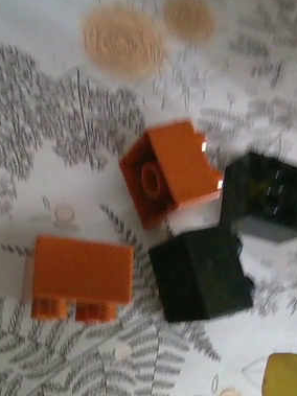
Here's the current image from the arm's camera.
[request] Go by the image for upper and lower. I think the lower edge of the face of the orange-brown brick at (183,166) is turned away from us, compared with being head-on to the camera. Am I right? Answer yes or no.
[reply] No
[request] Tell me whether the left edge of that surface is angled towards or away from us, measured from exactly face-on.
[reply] Towards
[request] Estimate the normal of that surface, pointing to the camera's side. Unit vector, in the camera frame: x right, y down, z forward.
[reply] (0.36, -0.32, -0.88)
